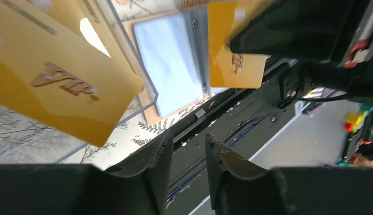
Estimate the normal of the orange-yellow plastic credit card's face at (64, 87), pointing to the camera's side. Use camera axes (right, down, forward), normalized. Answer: (0.41, -0.01, -0.91)
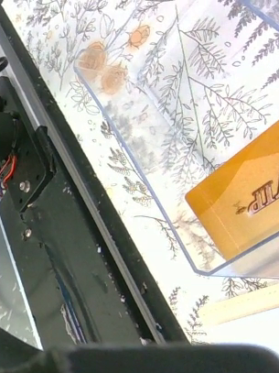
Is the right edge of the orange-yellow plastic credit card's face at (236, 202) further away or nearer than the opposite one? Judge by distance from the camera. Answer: nearer
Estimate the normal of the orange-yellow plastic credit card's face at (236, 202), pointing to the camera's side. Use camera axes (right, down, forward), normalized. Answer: (-0.70, -0.13, -0.70)
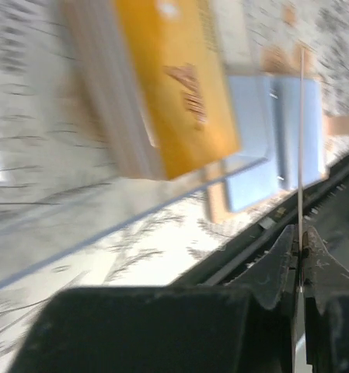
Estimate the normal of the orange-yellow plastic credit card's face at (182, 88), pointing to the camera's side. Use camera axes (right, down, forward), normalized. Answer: (0.57, 0.09, -0.82)
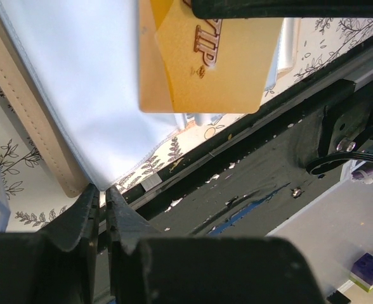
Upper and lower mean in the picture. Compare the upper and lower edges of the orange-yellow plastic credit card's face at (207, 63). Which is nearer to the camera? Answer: upper
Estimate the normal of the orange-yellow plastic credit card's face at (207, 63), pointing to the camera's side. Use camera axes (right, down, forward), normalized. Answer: (0.15, 0.51, -0.85)
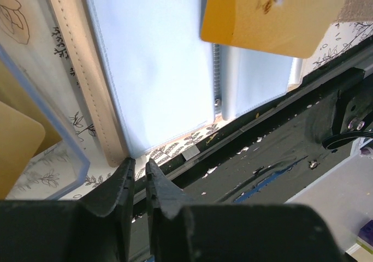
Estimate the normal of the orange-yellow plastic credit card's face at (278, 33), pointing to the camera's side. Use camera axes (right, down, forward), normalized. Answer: (0.06, 0.65, -0.76)
